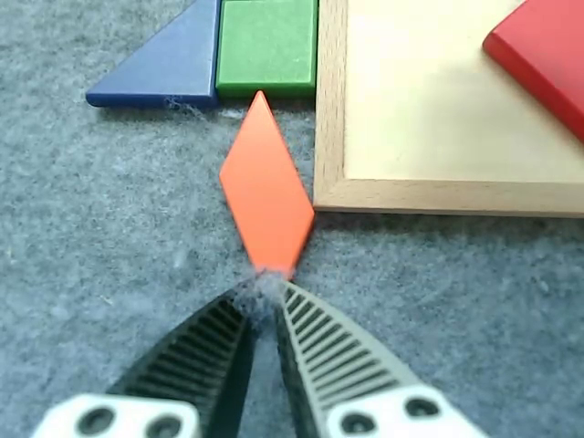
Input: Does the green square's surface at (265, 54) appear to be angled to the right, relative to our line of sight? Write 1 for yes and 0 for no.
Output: 0
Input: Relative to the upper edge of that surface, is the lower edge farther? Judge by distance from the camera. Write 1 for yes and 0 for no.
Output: 0
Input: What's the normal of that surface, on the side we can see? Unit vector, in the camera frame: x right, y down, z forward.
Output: x=-0.08, y=-0.16, z=-0.98
